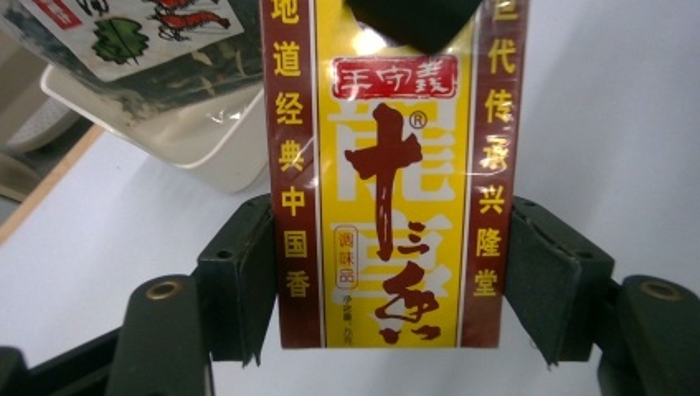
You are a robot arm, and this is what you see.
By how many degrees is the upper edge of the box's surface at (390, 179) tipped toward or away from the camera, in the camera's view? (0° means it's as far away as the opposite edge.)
toward by 6°
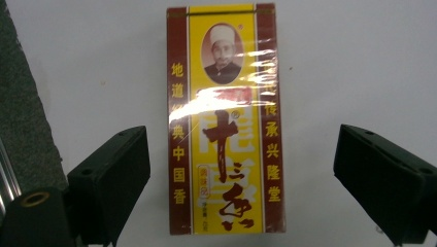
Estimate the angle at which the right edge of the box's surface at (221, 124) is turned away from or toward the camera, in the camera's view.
toward by 1°
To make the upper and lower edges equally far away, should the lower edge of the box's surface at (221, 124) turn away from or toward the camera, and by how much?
turn it away from the camera by 4°
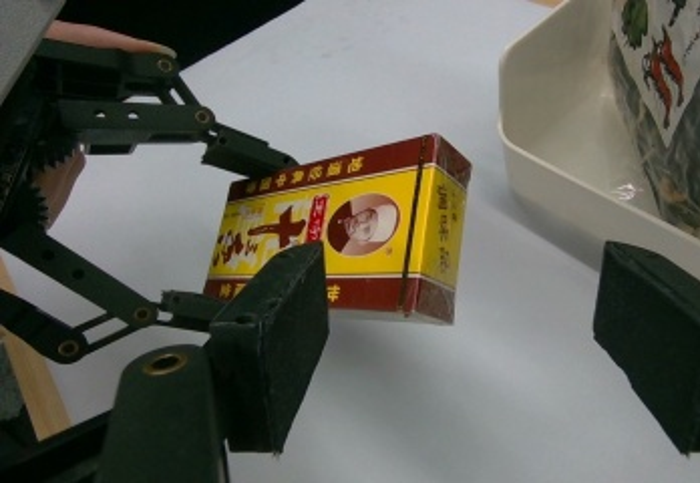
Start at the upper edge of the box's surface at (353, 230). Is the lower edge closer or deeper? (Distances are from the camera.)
closer
